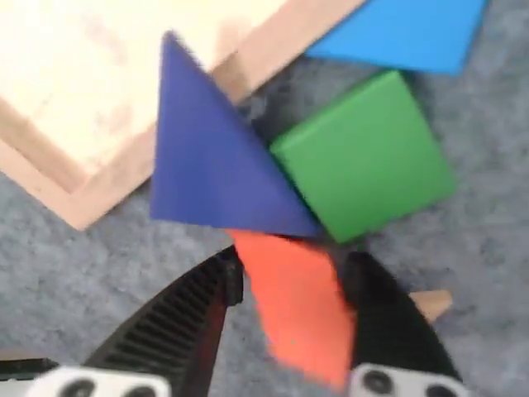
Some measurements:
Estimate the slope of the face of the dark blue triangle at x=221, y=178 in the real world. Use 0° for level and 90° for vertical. 45 degrees
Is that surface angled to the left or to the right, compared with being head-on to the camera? right
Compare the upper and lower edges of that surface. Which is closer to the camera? upper
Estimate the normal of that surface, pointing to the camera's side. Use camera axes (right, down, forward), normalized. [0.64, 0.31, -0.70]
